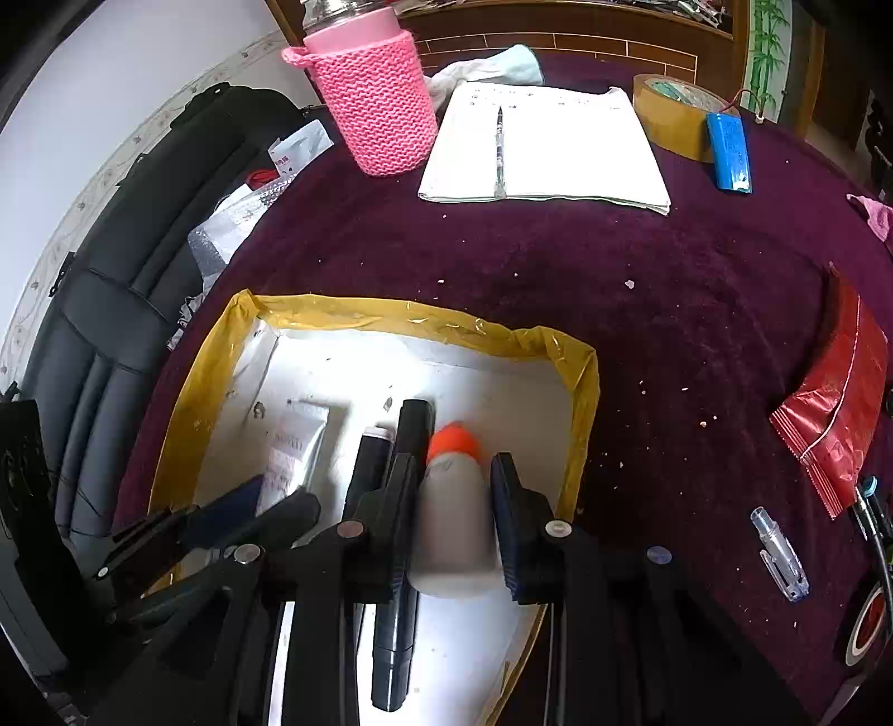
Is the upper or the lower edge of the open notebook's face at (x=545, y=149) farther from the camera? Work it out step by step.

Normal (right, down, forward): [-0.22, -0.34, -0.91]
Result: the upper edge

